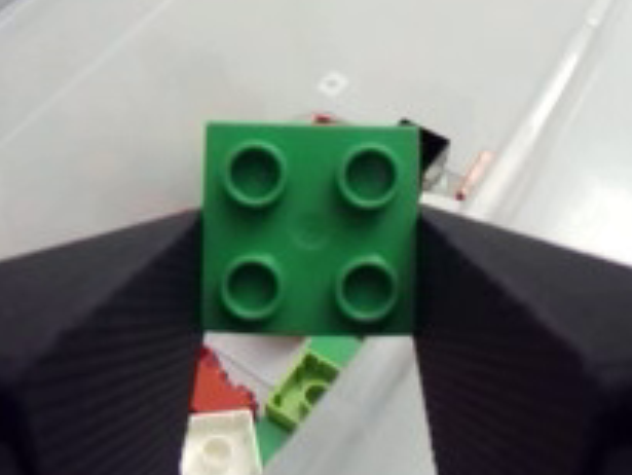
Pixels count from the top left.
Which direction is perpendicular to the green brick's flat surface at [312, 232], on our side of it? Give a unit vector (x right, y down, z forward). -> [-0.01, 0.07, -1.00]
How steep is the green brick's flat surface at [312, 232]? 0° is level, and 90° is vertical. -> 33°.
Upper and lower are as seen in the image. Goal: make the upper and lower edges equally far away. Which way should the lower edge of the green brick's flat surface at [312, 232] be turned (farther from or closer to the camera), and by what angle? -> Turn it 3° closer to the camera.
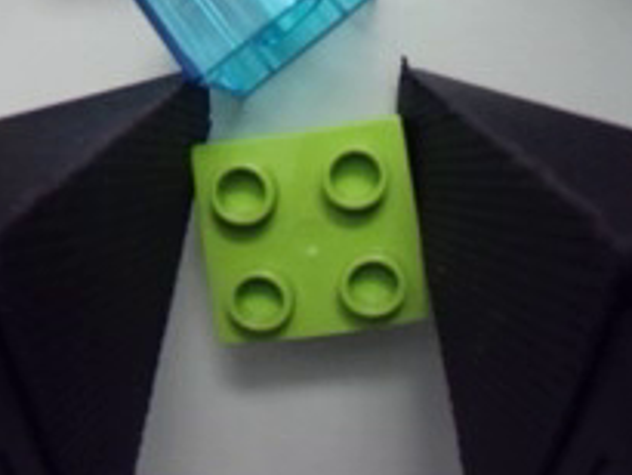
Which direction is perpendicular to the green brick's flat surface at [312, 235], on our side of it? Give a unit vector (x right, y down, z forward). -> [-0.09, 0.13, -0.99]
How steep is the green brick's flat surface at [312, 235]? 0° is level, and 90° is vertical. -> 1°.
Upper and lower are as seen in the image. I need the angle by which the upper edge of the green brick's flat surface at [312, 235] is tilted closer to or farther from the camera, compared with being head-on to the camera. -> 7° closer.
